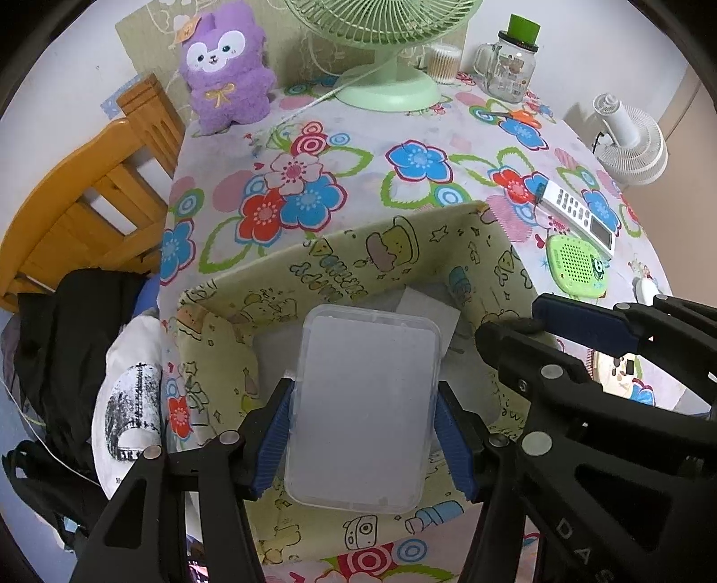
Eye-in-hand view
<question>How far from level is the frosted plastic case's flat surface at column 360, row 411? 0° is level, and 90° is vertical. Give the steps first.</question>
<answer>Normal (right, down, forward): x=0.00, y=-0.32, z=-0.95
Up: x=-0.03, y=-0.37, z=-0.93
Result: 4 degrees</answer>
